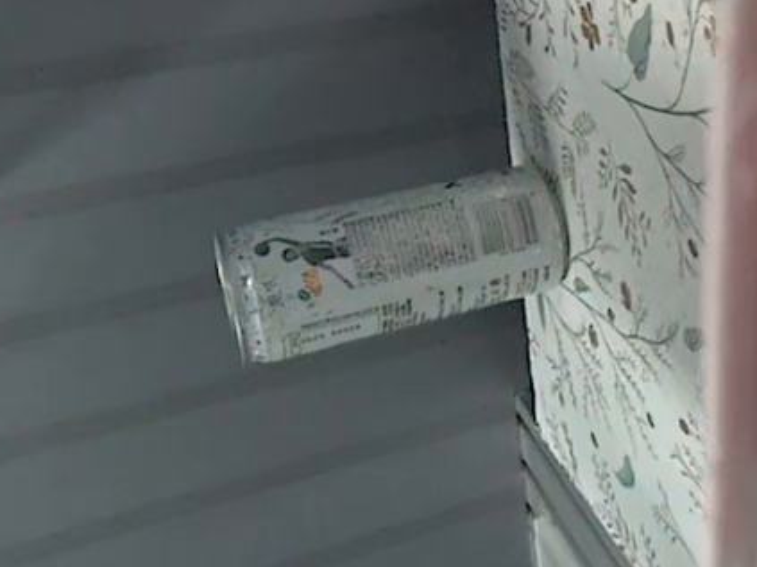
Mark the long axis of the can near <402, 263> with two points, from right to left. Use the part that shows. <566, 221> and <225, 308>
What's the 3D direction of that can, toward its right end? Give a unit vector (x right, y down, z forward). [0.96, -0.24, 0.17]
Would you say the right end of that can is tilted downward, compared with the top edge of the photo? no
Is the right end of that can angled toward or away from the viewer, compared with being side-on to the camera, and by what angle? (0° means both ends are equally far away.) away by 11 degrees
